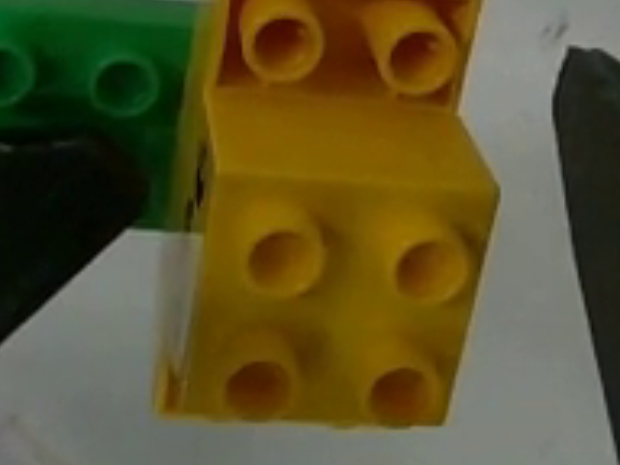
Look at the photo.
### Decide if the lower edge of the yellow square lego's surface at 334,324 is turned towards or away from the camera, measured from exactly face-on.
Away.

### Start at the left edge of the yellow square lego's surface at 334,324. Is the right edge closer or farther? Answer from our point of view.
Farther.

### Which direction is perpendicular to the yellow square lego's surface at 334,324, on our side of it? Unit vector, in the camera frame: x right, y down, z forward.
[0.11, 0.46, -0.88]

